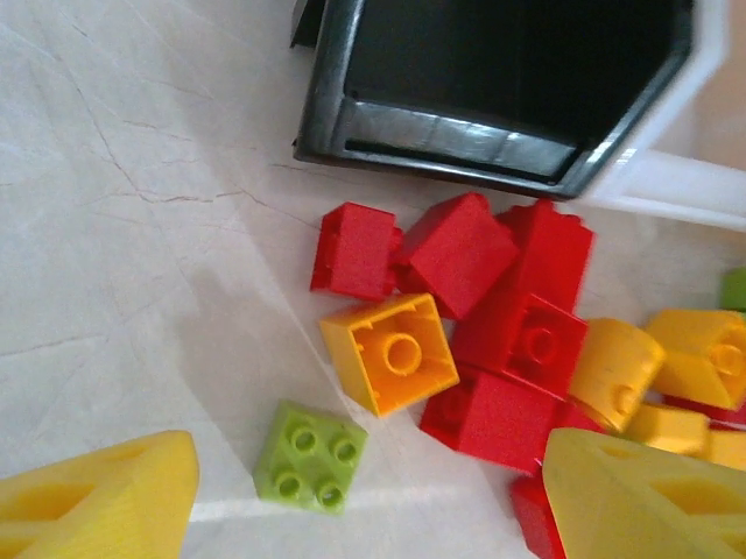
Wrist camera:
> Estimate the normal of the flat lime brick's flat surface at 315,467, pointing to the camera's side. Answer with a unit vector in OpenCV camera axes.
x=0.34, y=-0.11, z=-0.94
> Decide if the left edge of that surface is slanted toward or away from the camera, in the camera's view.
toward
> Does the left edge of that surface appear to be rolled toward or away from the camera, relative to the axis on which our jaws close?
toward
